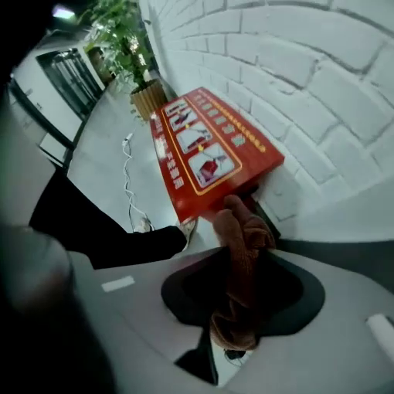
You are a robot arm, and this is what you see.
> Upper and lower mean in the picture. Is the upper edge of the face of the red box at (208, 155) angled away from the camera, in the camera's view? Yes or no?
yes
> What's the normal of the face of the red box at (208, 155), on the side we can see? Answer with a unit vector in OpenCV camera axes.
(-0.41, -0.28, -0.86)
